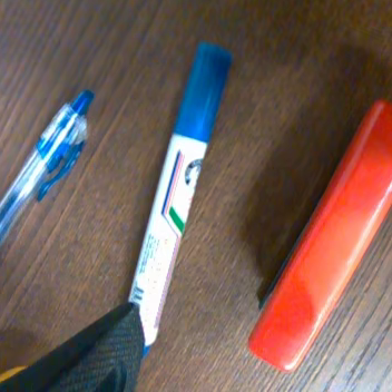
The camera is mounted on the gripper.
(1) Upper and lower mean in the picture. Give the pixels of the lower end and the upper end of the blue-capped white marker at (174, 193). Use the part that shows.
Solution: (132, 349) and (214, 45)
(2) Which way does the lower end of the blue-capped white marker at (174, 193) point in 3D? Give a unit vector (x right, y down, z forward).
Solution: x=-0.26, y=0.95, z=0.17
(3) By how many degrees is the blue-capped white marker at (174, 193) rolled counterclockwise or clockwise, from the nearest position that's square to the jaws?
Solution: Clockwise by 17°.
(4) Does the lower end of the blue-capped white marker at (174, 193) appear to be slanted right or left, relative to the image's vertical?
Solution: Left.
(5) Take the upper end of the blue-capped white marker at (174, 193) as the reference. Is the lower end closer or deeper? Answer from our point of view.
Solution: Deeper.
